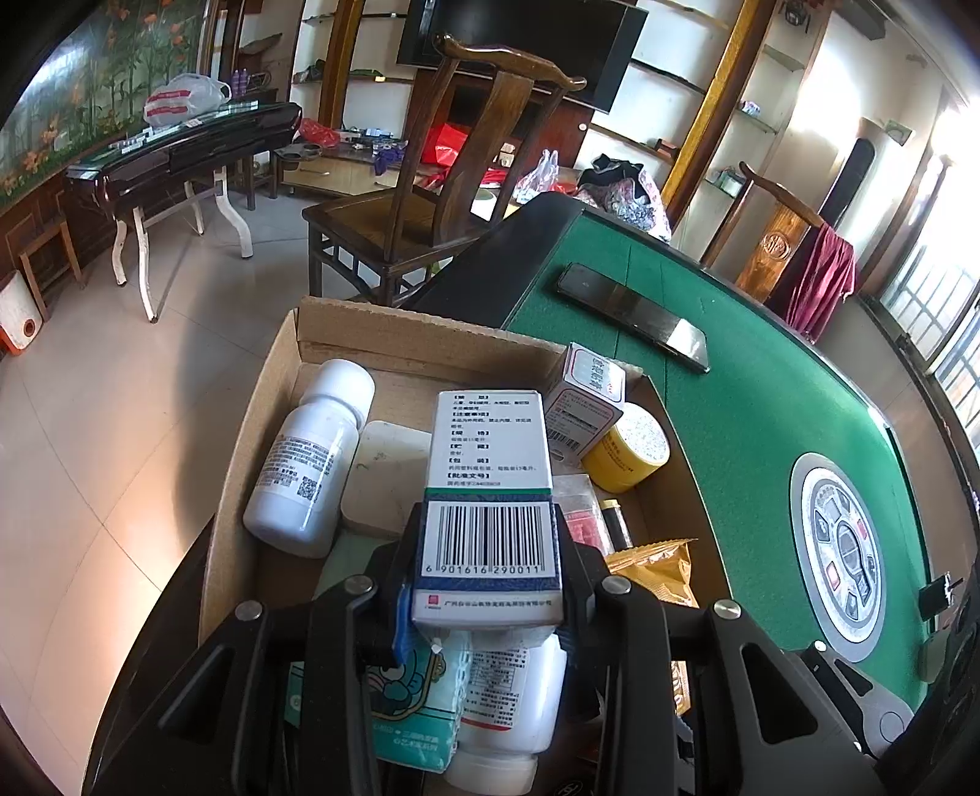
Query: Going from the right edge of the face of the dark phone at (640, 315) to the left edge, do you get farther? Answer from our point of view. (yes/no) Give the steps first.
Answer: Normal (right, down, forward): [0.23, -0.62, -0.75]
Result: no
